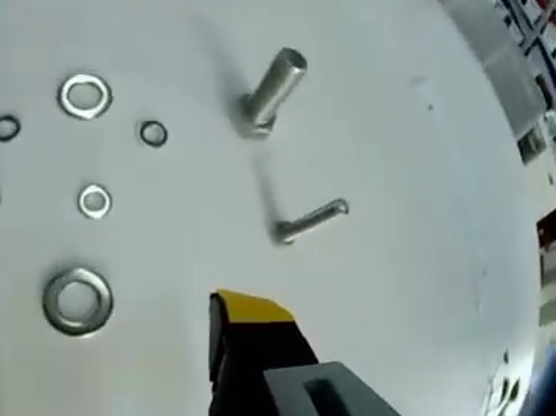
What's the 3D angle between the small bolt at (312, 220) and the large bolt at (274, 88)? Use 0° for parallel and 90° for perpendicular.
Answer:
5 deg
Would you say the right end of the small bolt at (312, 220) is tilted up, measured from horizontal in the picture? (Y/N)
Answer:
Y
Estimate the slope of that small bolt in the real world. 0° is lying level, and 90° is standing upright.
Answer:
89 deg
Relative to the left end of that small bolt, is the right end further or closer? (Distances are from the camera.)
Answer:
closer
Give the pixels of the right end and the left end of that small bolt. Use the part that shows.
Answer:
(347, 202) and (275, 236)
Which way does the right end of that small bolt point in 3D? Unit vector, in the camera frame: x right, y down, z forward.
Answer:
(0.52, -0.28, -0.81)
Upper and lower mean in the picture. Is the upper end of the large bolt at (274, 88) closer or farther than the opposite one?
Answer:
closer
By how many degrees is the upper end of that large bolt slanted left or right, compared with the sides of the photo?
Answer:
32 deg right
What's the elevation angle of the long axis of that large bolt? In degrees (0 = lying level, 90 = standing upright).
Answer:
87 deg
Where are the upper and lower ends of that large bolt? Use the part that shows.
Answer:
(297, 50) and (250, 125)
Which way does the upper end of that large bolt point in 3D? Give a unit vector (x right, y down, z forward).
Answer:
(0.50, -0.35, -0.79)
